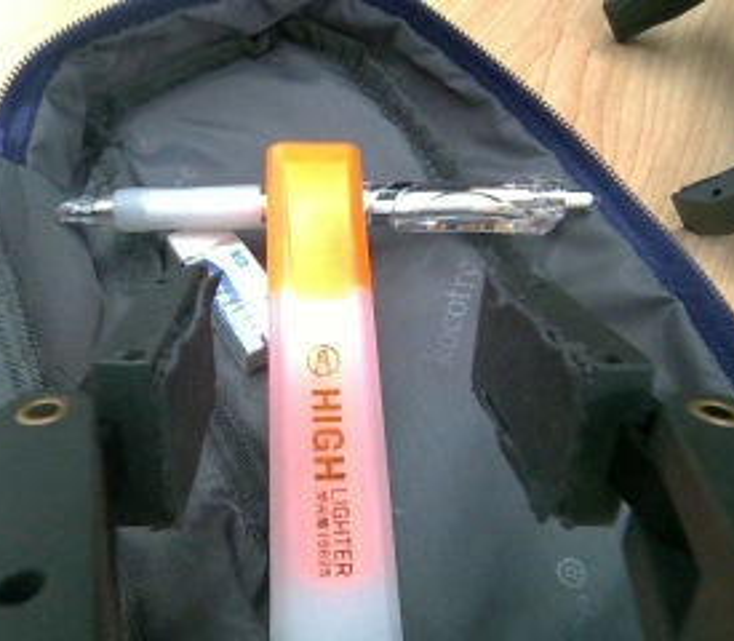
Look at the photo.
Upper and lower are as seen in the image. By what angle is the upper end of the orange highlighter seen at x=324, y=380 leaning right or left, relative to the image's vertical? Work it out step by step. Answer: Ends: upper x=314, y=141; lower x=335, y=640
Result: Left by 2°
